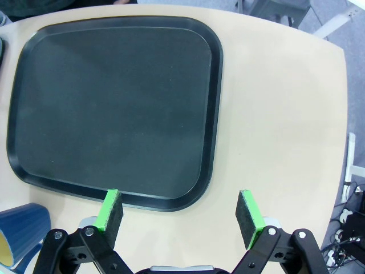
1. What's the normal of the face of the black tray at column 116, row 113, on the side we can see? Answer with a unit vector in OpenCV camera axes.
x=-0.02, y=0.01, z=-1.00
